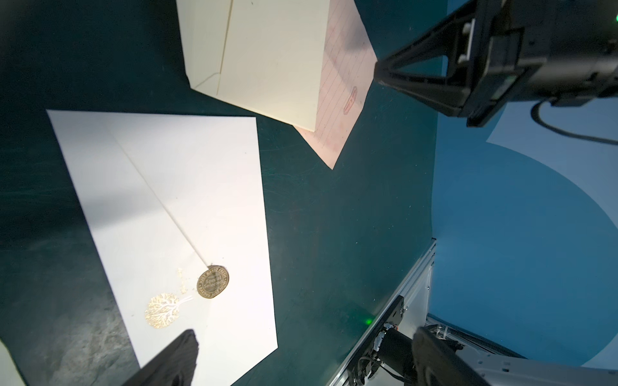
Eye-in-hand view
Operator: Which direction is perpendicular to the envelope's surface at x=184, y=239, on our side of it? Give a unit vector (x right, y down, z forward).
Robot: [0.69, 0.17, -0.70]
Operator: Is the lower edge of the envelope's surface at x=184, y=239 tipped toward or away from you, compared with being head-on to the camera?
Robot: away
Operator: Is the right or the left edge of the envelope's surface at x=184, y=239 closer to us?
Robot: left
